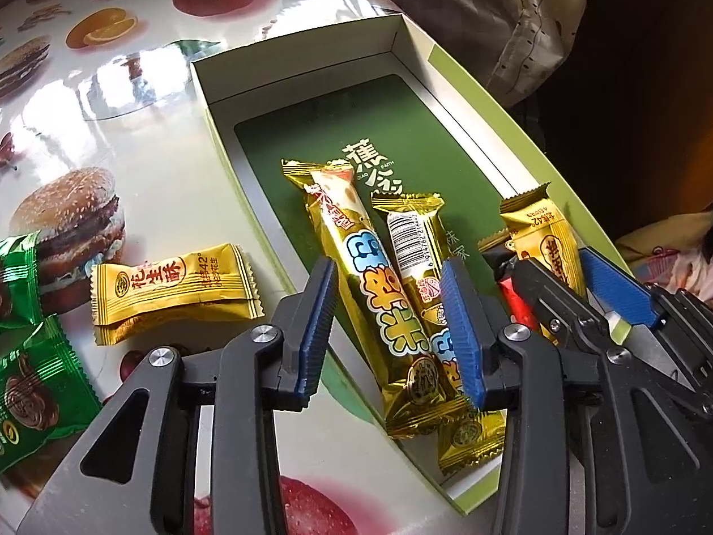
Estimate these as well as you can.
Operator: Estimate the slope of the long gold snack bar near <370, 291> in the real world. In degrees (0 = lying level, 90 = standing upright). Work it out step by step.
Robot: Ends: upper <314, 148>; lower <432, 429>
Axis, lower to upper (right, down, forward): (-0.34, -0.86, 0.37)
Up: (0.14, -0.31, -0.94)
Result: 7 degrees
